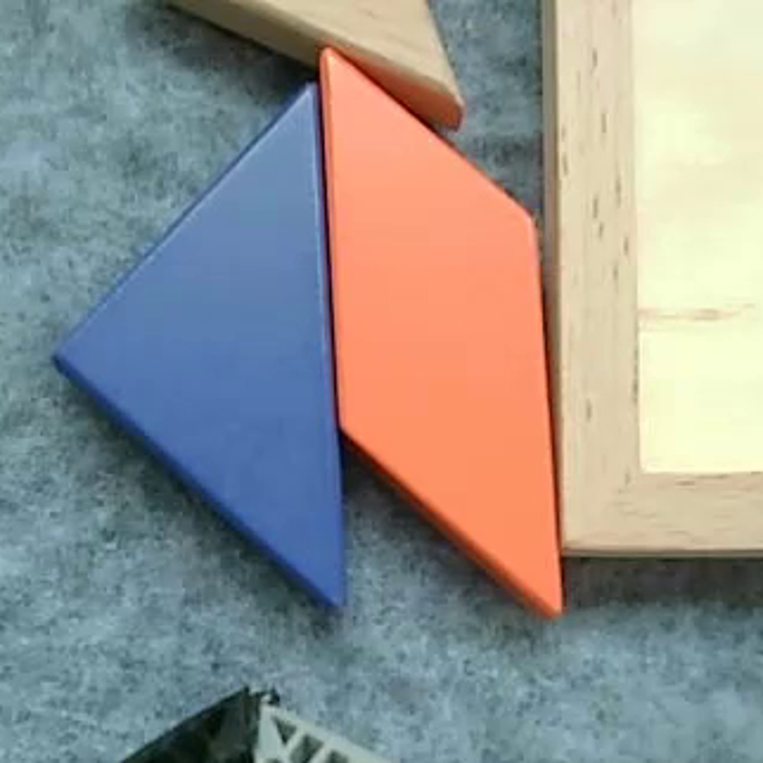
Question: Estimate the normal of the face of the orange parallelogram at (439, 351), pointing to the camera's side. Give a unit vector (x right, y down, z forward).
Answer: x=0.09, y=-0.26, z=-0.96

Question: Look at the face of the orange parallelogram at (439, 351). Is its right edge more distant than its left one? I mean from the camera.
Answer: yes

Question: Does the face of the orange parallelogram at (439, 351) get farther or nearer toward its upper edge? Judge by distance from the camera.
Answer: farther

